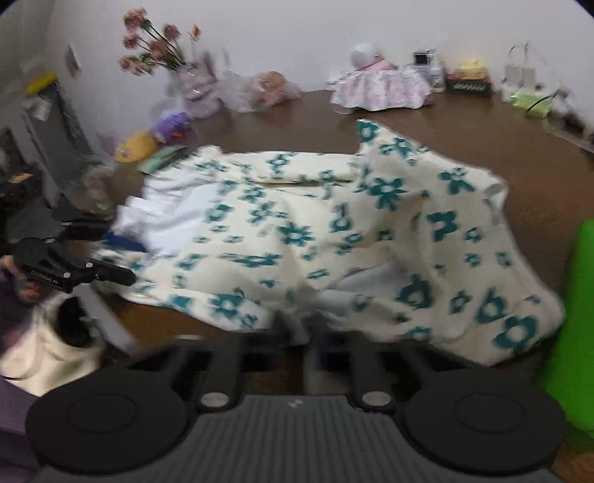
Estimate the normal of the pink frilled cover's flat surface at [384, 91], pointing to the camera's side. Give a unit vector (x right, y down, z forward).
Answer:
x=-0.28, y=-0.02, z=-0.96
